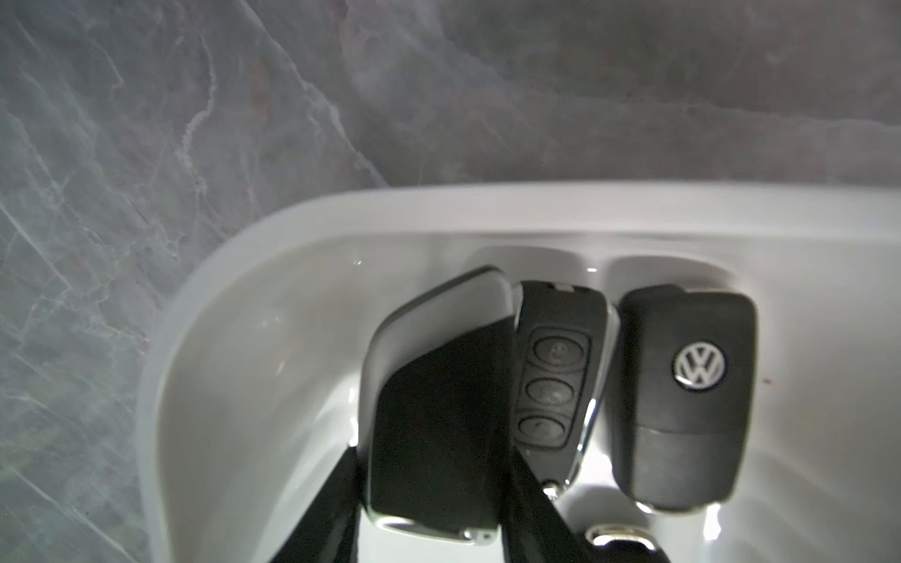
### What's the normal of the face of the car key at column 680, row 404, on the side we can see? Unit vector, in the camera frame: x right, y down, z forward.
x=-0.13, y=0.14, z=-0.98

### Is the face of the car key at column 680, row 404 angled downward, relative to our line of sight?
Yes.

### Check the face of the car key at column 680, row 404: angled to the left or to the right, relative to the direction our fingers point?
Left.

